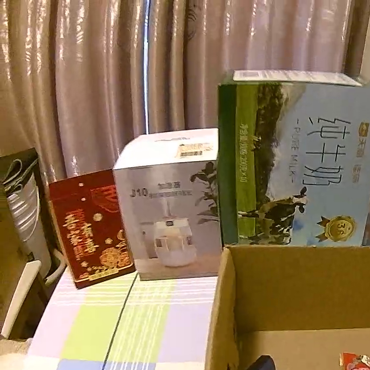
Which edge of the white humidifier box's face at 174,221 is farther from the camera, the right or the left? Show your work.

Normal (right, down, forward): [-0.13, 0.43, -0.89]
Result: Left.

